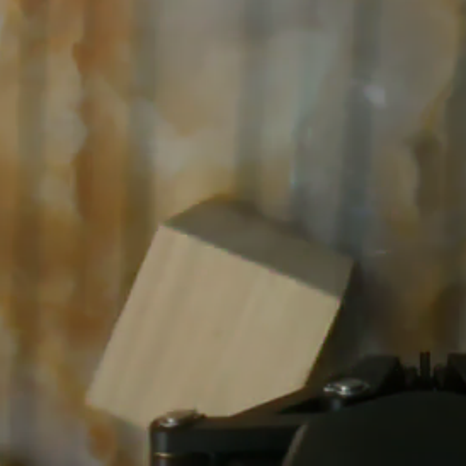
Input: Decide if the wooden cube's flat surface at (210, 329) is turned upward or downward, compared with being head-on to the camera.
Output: Downward
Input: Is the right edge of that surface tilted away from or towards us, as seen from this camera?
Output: Towards us
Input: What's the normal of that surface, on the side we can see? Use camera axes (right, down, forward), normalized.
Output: (-0.26, 0.17, -0.95)
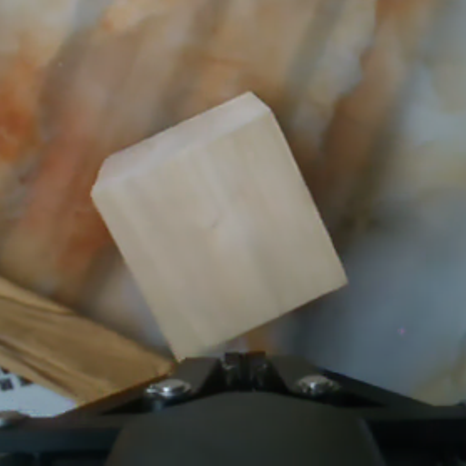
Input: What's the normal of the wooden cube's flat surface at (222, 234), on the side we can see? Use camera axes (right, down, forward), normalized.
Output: (0.07, 0.24, -0.97)
